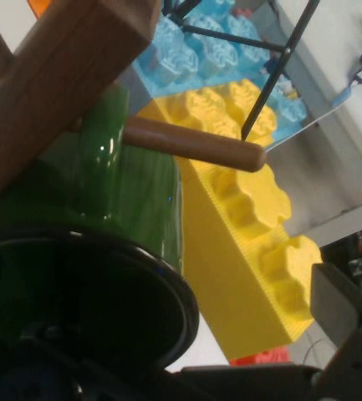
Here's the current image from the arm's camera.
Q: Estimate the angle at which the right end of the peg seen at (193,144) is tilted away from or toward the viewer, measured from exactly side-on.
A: Away from the viewer by 9 deg
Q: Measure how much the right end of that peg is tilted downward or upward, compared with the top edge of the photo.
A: Downward by 12 deg
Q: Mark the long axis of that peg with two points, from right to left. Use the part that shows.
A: (265,160) and (124,129)
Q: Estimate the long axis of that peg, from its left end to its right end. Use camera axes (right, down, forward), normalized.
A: (0.96, 0.22, 0.16)
